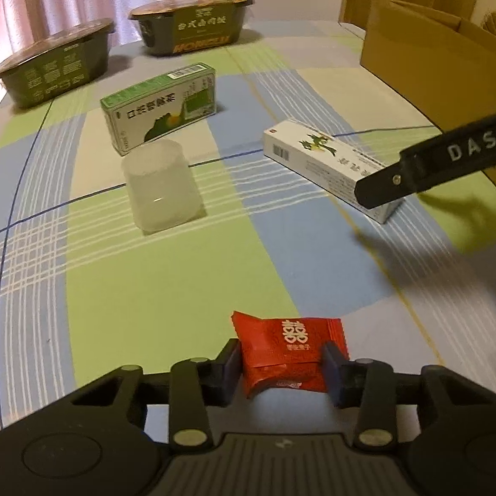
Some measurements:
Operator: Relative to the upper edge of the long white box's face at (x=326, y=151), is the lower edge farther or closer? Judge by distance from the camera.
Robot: closer
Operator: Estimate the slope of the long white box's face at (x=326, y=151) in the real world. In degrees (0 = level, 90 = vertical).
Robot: 2 deg
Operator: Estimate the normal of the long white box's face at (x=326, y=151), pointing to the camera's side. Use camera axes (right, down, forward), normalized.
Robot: [-0.03, -0.59, -0.80]
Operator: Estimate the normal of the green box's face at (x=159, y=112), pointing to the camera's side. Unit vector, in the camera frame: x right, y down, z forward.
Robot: [0.62, 0.62, -0.48]
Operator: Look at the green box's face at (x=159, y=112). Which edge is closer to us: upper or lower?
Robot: upper
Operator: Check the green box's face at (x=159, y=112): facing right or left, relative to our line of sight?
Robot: right
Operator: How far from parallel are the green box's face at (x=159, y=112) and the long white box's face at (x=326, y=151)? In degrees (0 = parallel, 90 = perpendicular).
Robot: 90 deg
